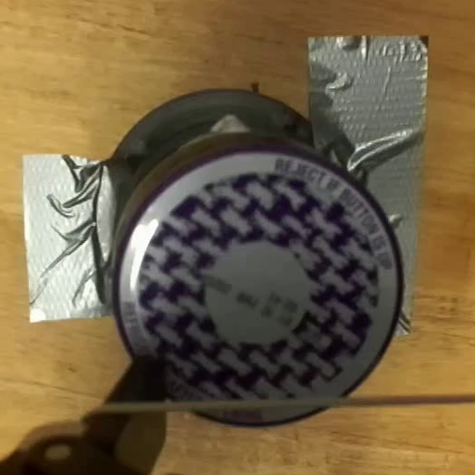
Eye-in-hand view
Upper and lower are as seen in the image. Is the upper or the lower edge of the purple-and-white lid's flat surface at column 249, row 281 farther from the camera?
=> lower
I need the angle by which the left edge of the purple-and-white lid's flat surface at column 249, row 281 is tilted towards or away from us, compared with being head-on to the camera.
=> 3 deg towards
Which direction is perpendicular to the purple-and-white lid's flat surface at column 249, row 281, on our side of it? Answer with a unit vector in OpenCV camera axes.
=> (0.04, 0.17, -0.99)
